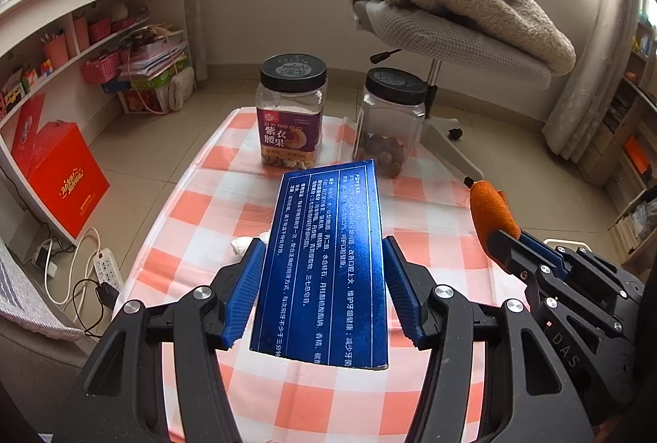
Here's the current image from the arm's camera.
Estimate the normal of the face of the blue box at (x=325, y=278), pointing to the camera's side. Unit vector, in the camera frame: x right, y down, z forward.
[-0.29, -0.59, -0.76]
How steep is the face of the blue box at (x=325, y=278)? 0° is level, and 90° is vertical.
22 deg.
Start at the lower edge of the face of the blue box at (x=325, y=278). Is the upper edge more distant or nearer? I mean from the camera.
More distant.
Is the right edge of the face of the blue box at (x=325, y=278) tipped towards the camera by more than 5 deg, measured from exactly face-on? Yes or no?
Yes.
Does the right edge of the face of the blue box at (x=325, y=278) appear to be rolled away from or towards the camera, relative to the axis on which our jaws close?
Towards.
